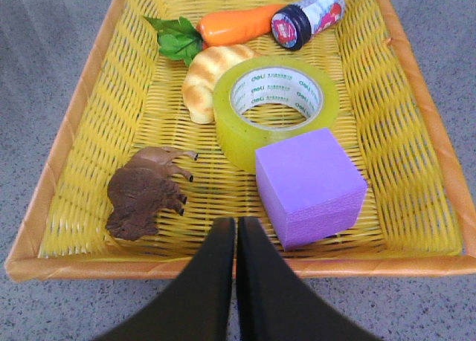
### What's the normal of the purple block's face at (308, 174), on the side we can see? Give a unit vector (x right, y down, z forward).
x=-0.07, y=-0.59, z=-0.80

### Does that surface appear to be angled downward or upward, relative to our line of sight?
upward

